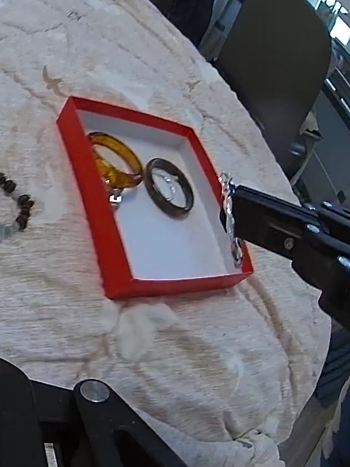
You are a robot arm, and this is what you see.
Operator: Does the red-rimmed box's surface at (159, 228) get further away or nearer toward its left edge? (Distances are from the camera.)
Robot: Nearer
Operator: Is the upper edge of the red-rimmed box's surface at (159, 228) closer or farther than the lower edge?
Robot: Farther
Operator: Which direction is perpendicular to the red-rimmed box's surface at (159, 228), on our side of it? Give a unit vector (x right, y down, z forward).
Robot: [0.68, -0.47, -0.57]
